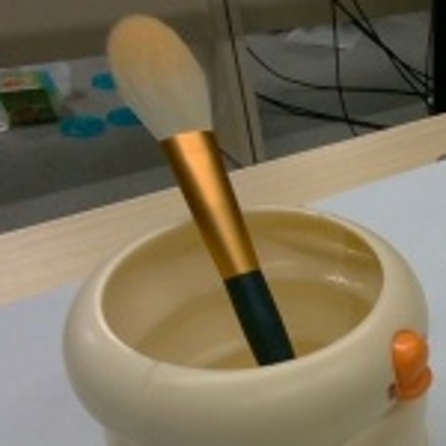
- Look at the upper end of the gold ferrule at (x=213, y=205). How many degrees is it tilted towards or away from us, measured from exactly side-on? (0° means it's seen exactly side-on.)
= 7 degrees away from us.
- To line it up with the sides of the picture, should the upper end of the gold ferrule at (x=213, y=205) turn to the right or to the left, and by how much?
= Turn it 23 degrees to the right.
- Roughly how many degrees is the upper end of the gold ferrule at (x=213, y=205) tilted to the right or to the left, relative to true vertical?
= 11 degrees to the left.
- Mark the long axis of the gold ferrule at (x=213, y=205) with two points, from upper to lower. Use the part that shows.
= (x=183, y=132) and (x=242, y=273)
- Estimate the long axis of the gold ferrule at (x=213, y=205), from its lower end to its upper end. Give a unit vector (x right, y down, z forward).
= (-0.33, -0.94, 0.10)
